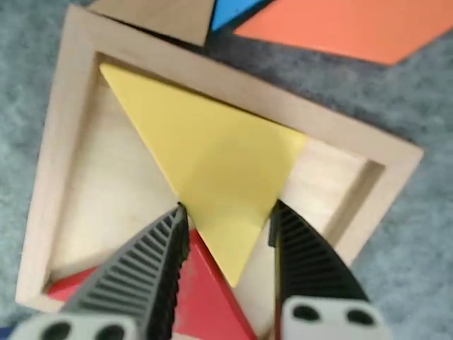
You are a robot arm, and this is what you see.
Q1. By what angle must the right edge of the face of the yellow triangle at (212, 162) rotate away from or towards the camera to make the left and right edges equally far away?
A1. Turn it 3° away from the camera

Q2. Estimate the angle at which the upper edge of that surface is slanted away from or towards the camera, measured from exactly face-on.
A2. 24° towards the camera

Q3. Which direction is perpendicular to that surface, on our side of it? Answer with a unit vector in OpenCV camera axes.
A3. (0.00, 0.43, -0.90)

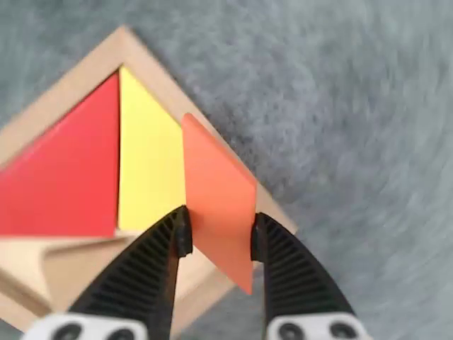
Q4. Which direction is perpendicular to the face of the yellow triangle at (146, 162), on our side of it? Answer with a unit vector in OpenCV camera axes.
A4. (0.27, 0.27, -0.92)

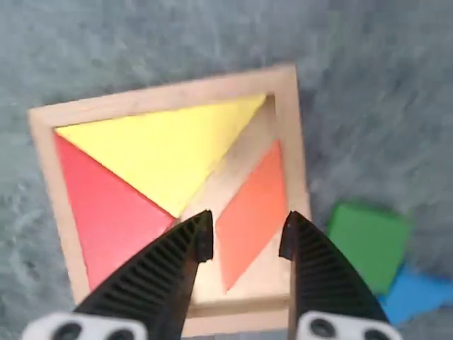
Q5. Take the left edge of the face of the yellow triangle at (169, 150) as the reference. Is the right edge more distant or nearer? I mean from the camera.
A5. Nearer

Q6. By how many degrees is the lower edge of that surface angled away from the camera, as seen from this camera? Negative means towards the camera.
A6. 7

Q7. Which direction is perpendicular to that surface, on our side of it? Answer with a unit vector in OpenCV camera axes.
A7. (-0.07, 0.17, -0.98)

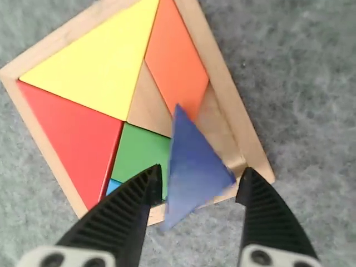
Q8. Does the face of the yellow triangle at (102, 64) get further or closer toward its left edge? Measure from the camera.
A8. Further

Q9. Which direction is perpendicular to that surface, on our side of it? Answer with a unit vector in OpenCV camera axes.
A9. (-0.25, 0.21, -0.95)

